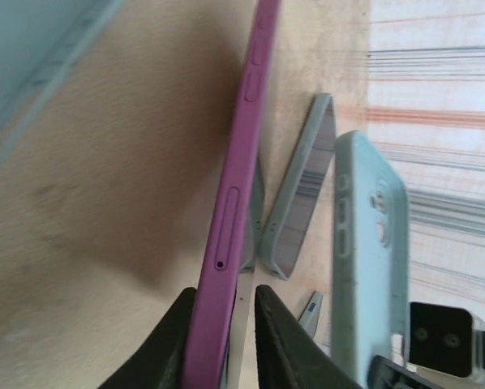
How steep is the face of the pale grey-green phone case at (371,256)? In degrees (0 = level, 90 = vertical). 21 degrees.
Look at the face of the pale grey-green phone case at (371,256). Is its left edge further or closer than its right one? Closer.
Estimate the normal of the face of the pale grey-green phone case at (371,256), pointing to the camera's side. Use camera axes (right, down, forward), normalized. x=0.79, y=-0.11, z=-0.60
